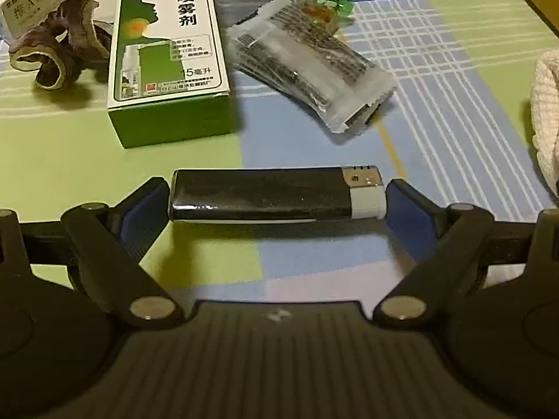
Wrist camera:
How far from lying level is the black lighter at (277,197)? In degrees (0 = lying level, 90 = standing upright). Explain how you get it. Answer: Ends: right (385,189); left (168,199)
Axis, left to right (right, down, forward): (1.00, -0.05, 0.04)
Up: (0.02, -0.43, -0.90)
Result: 1°
